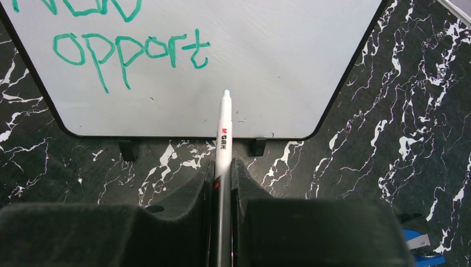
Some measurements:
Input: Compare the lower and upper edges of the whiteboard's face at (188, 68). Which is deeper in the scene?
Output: Lower
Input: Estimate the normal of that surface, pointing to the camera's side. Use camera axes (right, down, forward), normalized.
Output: (0.07, 0.71, -0.70)
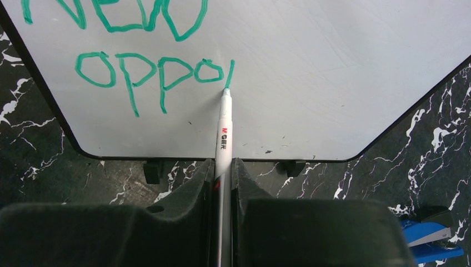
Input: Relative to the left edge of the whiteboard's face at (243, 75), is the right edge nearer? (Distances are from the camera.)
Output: No
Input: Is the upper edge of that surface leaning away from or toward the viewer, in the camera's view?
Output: Toward
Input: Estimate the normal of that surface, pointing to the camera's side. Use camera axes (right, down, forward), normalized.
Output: (0.09, 0.80, -0.59)
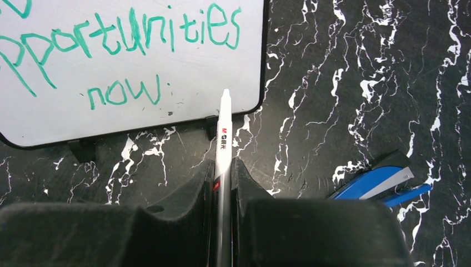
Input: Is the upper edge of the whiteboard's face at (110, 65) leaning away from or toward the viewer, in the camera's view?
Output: Toward
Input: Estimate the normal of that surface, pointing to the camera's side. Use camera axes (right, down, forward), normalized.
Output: (0.24, 0.65, -0.72)
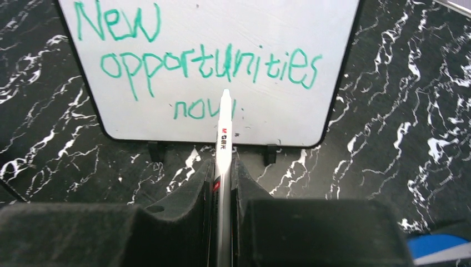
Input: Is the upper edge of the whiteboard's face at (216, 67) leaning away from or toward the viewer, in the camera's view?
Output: Toward
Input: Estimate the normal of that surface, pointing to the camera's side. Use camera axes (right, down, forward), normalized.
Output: (-0.03, 0.58, -0.81)
